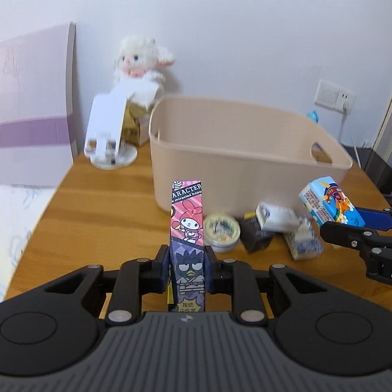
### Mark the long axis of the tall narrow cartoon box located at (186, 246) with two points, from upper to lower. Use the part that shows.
(186, 181) and (187, 312)

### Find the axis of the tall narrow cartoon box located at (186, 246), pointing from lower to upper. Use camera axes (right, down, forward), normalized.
(-0.04, -0.81, 0.59)

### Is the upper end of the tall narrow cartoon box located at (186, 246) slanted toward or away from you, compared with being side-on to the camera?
Away

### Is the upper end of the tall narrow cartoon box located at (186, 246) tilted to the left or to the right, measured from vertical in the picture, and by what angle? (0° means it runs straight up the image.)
1 degree left

